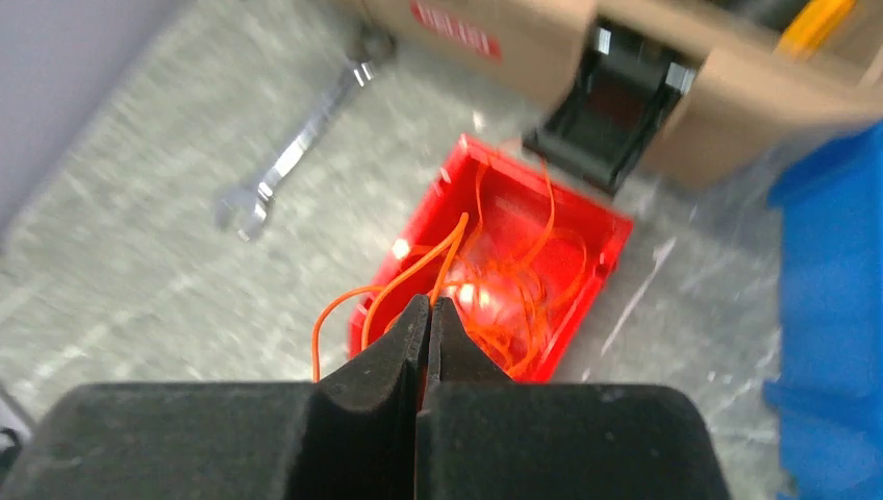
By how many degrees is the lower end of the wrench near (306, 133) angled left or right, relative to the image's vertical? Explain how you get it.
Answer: Ends: lower (228, 232); upper (386, 34)
Result: 39° left
